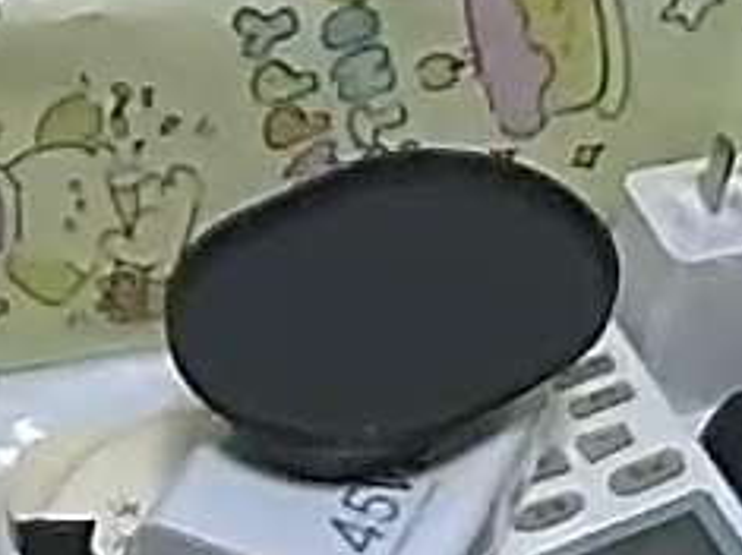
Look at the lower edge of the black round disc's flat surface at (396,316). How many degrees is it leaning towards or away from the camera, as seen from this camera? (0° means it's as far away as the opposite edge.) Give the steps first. Normal (right, down, forward): [0.08, -0.71, -0.70]
Result: 45 degrees towards
